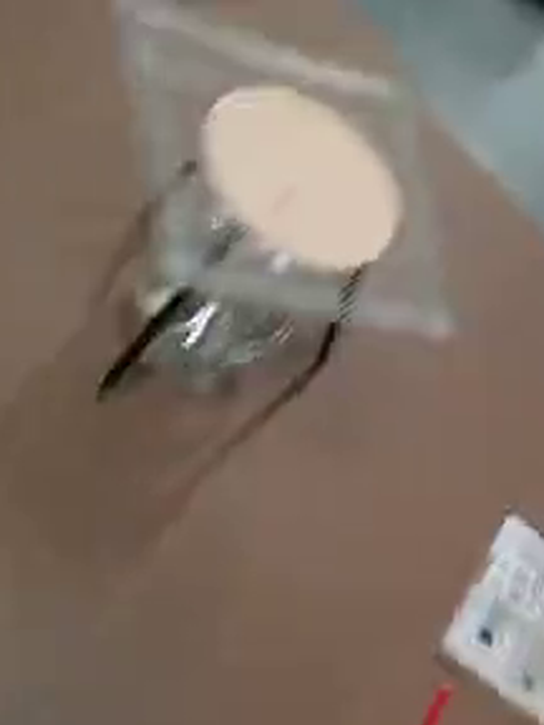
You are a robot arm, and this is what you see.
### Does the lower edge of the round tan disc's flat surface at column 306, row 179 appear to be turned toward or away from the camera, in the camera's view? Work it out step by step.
Normal (right, down, forward): x=0.39, y=-0.48, z=-0.79
Result: Toward.

